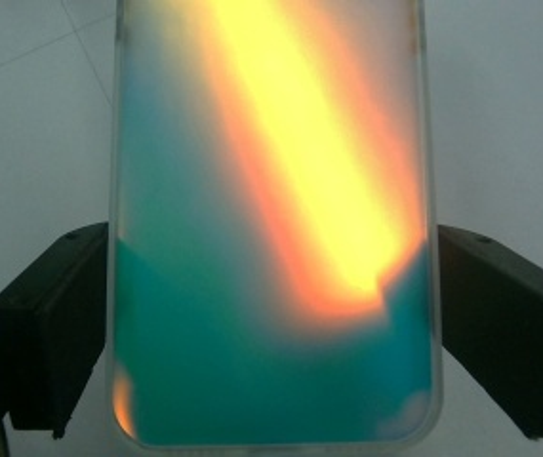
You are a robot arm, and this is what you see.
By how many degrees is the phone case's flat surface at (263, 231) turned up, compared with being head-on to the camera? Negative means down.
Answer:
5
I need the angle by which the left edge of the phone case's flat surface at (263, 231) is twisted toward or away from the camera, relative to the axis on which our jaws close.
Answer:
1 deg away
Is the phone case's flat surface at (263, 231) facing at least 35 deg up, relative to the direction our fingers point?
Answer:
No
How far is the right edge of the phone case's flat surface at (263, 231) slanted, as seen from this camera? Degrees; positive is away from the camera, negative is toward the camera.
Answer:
4
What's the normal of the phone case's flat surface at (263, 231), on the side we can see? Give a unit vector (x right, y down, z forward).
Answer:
[0.08, -0.10, -0.99]
